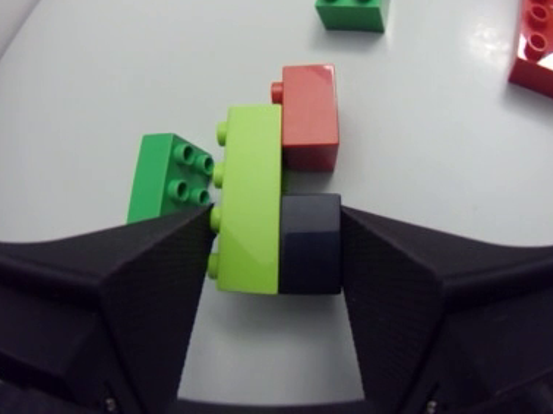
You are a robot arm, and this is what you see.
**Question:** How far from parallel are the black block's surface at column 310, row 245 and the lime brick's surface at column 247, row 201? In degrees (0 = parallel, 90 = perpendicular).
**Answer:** 5°

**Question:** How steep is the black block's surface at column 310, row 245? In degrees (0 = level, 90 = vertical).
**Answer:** 18°

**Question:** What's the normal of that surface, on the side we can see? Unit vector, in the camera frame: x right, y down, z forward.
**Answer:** [-0.09, -0.13, -0.99]

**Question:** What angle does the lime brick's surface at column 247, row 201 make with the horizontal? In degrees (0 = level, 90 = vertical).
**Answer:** 14°

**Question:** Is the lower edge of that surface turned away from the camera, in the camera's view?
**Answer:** No

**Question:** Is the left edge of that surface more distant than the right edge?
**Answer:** Yes

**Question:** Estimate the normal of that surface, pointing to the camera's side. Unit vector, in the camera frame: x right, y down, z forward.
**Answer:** [-0.15, -0.19, -0.97]

